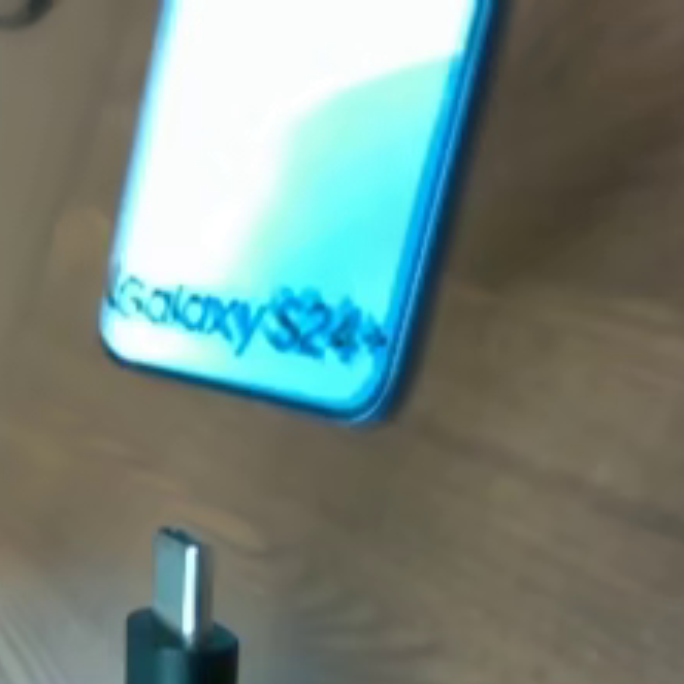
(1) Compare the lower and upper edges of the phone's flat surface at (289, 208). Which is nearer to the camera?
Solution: Lower.
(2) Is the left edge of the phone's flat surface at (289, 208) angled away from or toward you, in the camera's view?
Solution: Away.
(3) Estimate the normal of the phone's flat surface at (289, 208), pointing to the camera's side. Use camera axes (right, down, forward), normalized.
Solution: x=-0.59, y=-0.19, z=-0.78
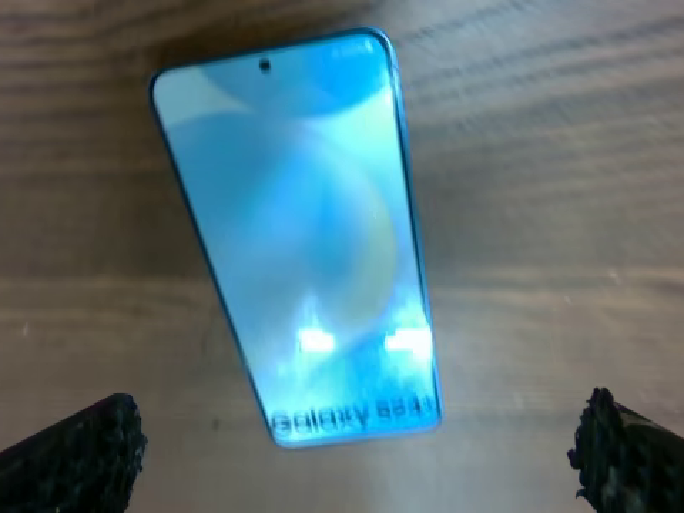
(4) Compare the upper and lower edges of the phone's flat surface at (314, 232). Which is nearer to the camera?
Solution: Upper.
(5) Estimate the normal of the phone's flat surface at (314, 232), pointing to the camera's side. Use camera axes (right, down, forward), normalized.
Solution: x=-0.05, y=0.44, z=-0.90
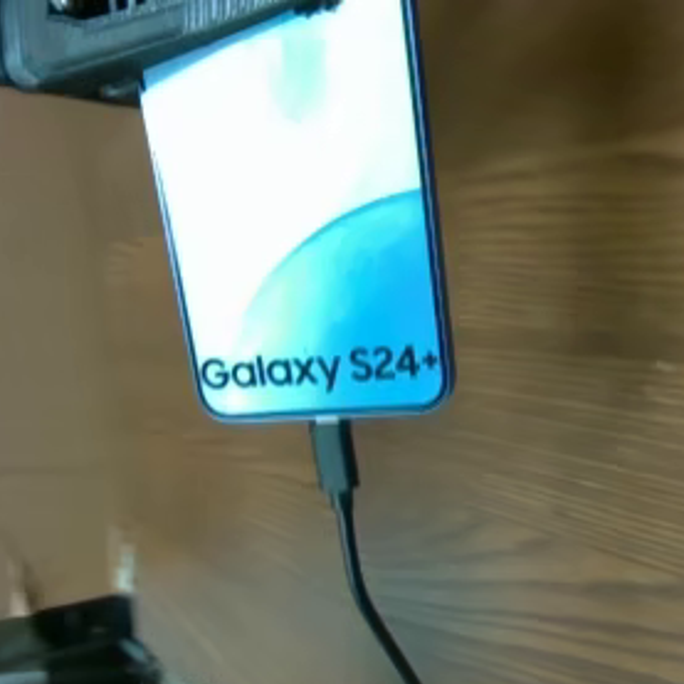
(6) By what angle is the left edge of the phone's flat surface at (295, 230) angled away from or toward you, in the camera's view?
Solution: Away by 26°.
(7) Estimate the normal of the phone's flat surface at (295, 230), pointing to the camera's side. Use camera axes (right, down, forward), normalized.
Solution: x=-0.39, y=0.17, z=-0.90
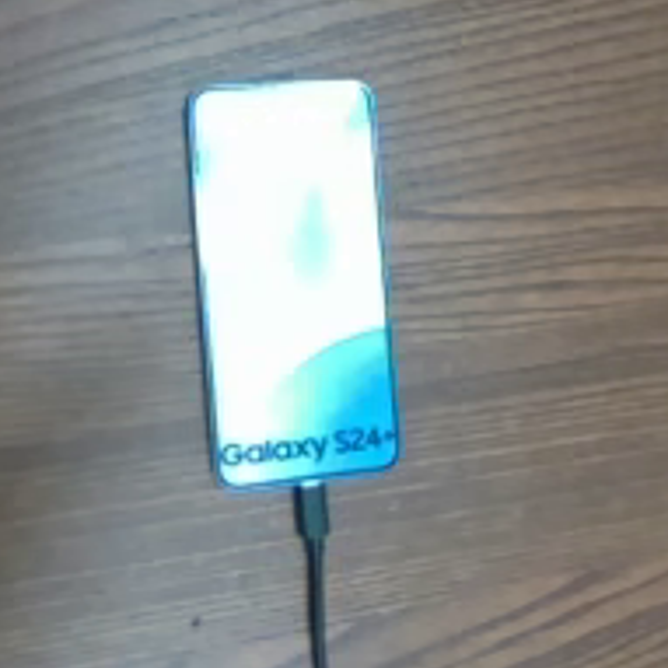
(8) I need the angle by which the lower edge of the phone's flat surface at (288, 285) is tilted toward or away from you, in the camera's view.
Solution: 0°.
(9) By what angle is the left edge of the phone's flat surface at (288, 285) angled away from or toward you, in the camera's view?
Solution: Toward by 11°.
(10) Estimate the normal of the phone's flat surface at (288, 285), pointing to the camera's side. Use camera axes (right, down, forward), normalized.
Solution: x=0.23, y=0.04, z=-0.97
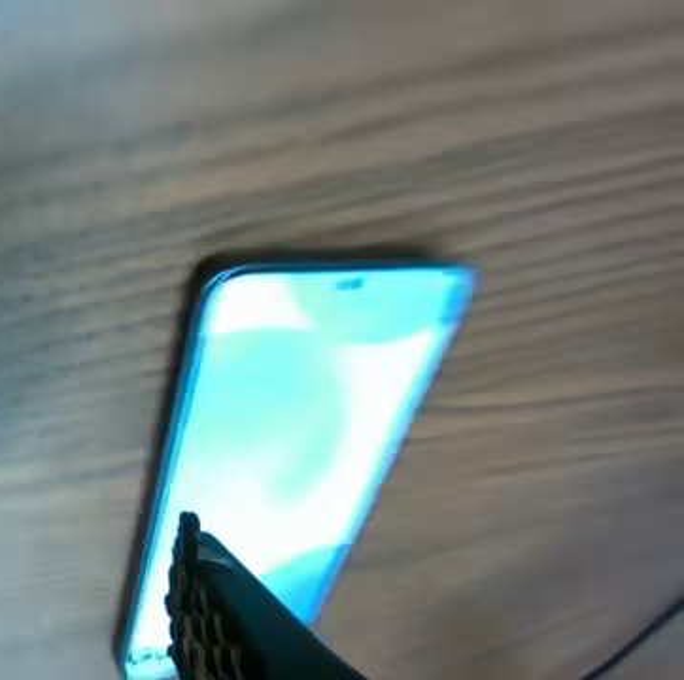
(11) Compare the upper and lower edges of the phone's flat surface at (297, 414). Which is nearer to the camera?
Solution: Upper.
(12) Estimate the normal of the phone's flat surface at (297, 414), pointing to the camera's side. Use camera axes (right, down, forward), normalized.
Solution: x=0.55, y=0.52, z=-0.65
